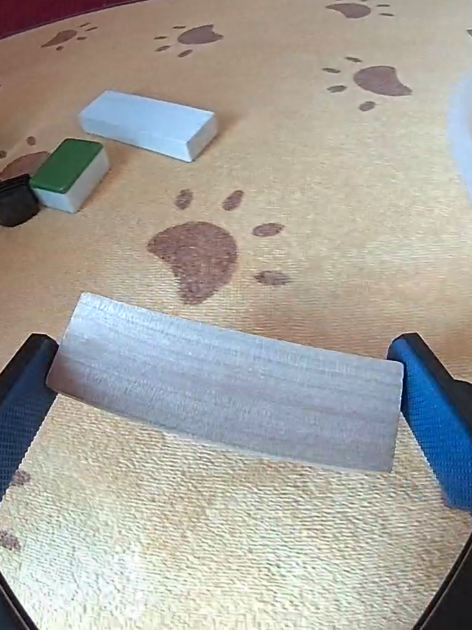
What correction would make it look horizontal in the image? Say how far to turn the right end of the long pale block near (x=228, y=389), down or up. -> Turn it 14 degrees up
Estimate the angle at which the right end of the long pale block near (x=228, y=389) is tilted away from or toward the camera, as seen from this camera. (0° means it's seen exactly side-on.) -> 6 degrees toward the camera
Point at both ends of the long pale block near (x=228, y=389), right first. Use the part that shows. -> (x=401, y=421) and (x=59, y=339)
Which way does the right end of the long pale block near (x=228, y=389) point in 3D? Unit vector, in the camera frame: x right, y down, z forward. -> [0.97, 0.22, -0.11]
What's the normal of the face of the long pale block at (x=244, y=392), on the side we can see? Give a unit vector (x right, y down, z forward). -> [-0.04, -0.30, -0.95]
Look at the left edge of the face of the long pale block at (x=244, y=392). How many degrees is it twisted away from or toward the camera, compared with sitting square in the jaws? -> 4 degrees away from the camera
